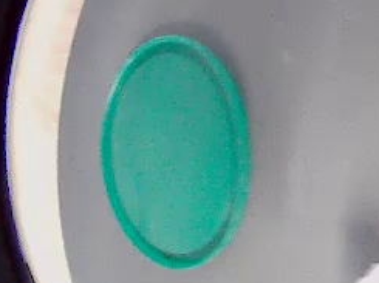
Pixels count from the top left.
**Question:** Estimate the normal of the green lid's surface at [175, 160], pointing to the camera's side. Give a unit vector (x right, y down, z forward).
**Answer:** [-0.57, 0.01, -0.82]

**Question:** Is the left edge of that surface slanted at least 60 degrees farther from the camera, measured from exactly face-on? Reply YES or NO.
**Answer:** NO

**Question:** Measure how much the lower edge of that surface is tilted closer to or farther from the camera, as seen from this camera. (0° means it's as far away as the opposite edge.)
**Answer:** 4 degrees farther from the camera.

